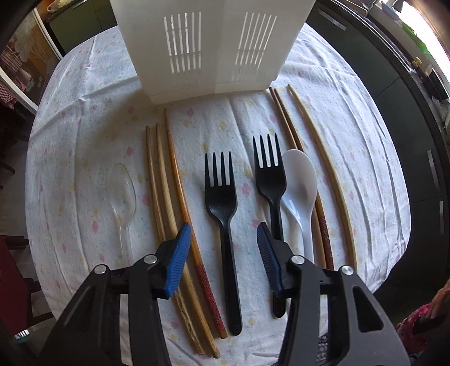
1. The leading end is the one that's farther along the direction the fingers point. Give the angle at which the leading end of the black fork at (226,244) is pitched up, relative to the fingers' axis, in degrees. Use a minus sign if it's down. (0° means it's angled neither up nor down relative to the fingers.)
63
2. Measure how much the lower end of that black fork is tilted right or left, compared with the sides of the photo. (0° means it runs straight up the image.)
right by 6 degrees
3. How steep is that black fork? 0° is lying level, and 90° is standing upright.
0 degrees
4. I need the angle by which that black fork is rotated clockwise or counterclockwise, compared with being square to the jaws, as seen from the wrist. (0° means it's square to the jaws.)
counterclockwise by 7 degrees
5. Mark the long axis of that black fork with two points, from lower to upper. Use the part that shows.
(236,335) and (216,151)
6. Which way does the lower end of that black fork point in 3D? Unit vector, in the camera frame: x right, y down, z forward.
x=0.11, y=0.97, z=-0.20
